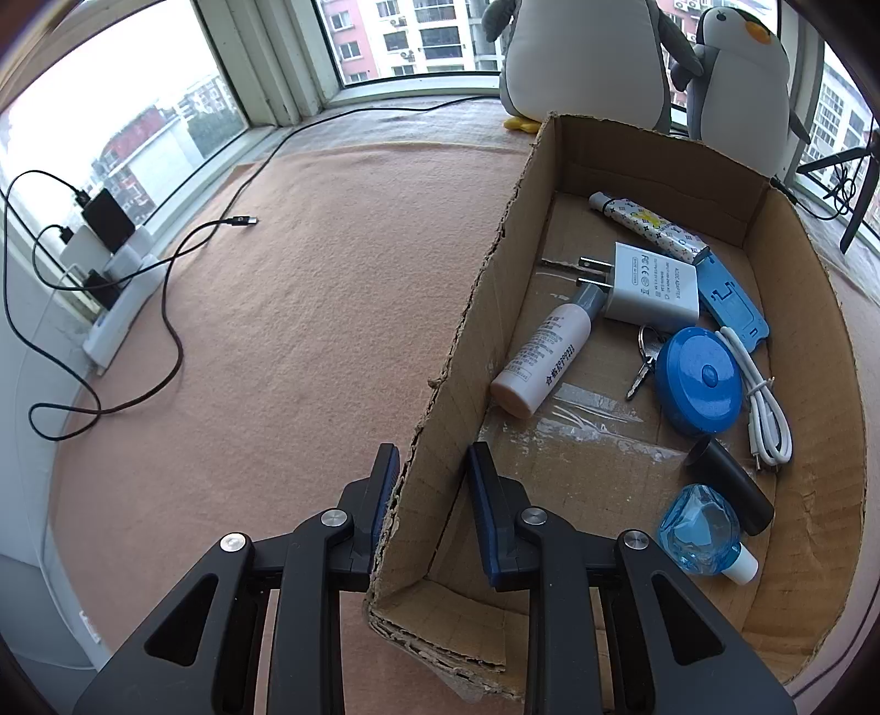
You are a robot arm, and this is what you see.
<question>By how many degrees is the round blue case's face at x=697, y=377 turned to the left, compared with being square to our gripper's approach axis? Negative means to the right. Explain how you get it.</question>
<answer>Normal (right, down, forward): x=-0.09, y=-0.39, z=-0.92
Fingers: x=-0.03, y=-0.24, z=0.97
Result: 8</answer>
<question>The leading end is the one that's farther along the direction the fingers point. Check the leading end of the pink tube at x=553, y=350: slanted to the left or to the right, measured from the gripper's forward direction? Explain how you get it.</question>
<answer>Ends: upper x=598, y=286; lower x=505, y=412
Axis, lower to upper (right, down, forward): x=0.65, y=-0.66, z=0.38
Fingers: x=-0.03, y=-0.24, z=0.97
Result: right</answer>
